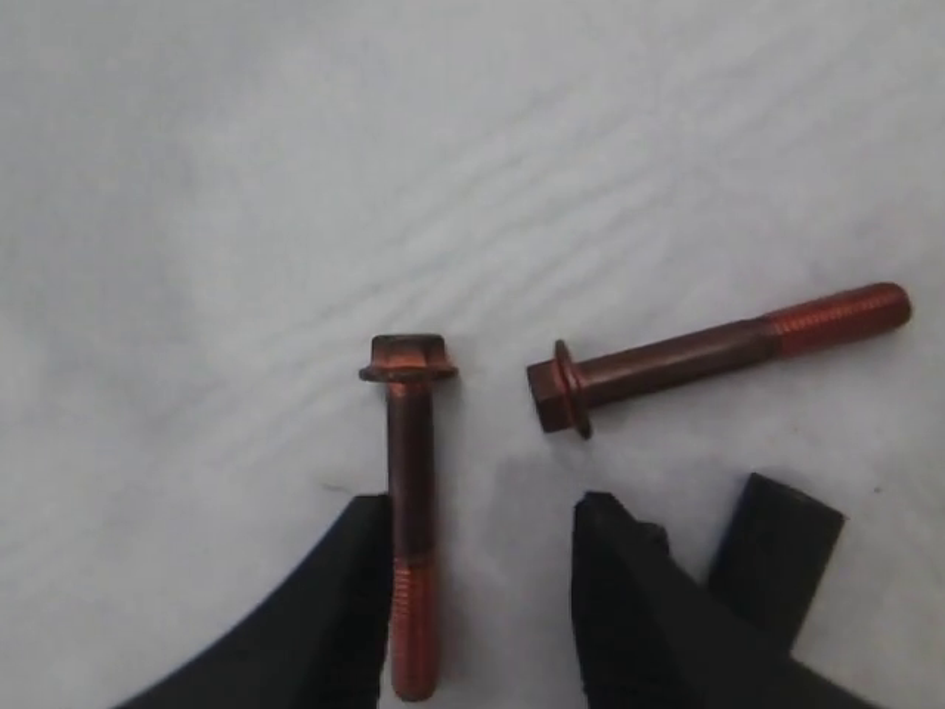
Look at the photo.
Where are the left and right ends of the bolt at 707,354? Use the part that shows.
534,401 and 909,299
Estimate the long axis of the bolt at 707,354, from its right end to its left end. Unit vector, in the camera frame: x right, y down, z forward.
x=-0.96, y=0.27, z=0.04
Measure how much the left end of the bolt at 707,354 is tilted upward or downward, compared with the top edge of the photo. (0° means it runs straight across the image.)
down by 15 degrees
